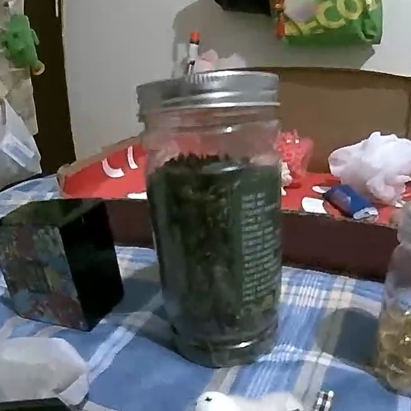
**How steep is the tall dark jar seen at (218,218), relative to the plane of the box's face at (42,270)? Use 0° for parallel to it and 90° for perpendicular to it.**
1 deg

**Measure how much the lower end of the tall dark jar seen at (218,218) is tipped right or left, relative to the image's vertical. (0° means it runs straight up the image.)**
right by 4 deg

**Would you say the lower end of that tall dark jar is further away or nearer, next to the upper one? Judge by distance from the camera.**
further away

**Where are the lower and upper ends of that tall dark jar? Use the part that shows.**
(229,366) and (210,71)

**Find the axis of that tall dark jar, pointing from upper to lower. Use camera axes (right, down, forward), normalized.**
[0.08, 0.96, 0.28]

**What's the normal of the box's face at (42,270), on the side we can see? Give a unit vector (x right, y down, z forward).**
[-0.40, 0.30, -0.86]

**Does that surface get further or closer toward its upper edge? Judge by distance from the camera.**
closer

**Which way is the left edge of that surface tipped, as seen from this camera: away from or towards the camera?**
away

